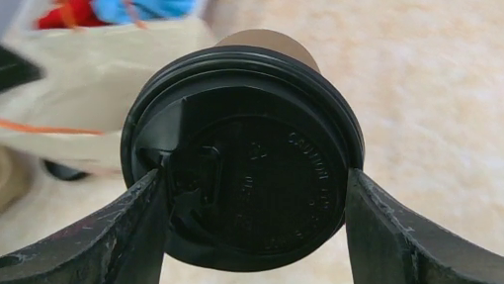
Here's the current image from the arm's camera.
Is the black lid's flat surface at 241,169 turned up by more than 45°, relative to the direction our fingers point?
no

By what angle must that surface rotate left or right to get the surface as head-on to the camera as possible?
turn it right by 6°

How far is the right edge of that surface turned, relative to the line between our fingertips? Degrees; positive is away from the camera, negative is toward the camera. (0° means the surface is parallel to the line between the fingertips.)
-2

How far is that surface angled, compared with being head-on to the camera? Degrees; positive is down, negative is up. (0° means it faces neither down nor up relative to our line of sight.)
28

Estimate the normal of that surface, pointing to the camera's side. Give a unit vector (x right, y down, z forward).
(-0.07, 0.41, -0.91)

